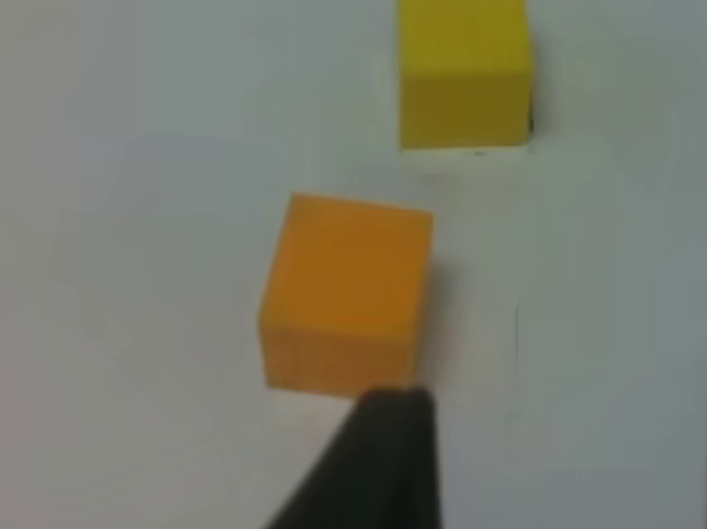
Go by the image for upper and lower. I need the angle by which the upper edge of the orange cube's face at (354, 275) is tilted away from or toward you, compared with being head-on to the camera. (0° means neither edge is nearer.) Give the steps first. Normal (right, down, forward): x=-0.03, y=-0.53, z=-0.85
Result: 31° away from me.
